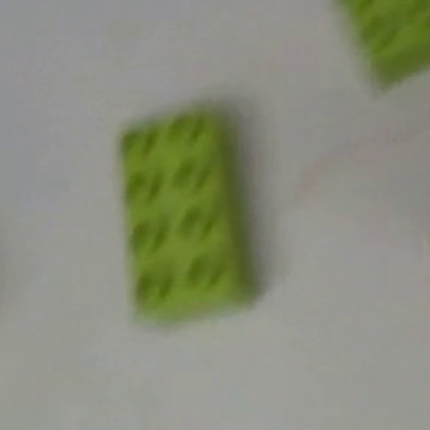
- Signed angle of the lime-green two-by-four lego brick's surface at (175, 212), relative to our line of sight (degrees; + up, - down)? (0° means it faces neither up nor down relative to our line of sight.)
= 22
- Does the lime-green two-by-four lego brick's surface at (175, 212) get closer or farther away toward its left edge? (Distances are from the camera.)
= Farther away
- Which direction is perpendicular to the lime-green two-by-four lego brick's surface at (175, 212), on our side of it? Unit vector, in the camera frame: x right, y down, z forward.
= x=-0.40, y=-0.33, z=-0.85
